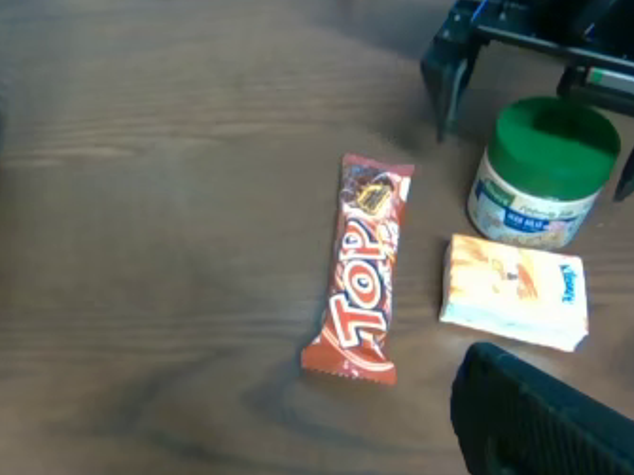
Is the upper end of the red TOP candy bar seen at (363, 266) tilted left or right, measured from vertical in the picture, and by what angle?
Right by 9 degrees
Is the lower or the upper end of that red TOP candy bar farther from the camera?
Upper
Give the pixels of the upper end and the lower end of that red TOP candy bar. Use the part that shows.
(380, 158) and (346, 377)
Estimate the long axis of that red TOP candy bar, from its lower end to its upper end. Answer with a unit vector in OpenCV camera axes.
(0.18, -0.82, 0.54)
